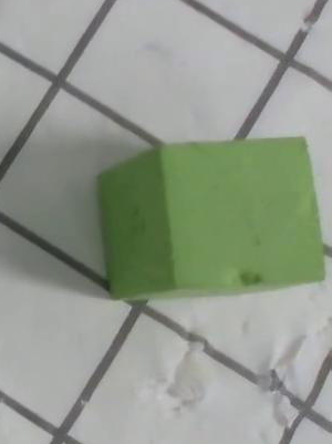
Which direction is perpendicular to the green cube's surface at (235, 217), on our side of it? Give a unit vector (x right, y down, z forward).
x=0.44, y=-0.17, z=-0.88

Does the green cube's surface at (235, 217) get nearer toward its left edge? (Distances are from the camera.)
yes

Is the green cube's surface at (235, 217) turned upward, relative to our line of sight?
yes

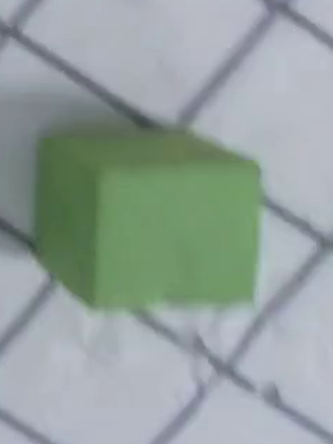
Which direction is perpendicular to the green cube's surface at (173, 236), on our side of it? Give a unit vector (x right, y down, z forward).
x=0.40, y=0.30, z=-0.87

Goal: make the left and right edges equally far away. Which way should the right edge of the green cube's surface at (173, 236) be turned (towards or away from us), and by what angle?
turn it towards us by 25 degrees

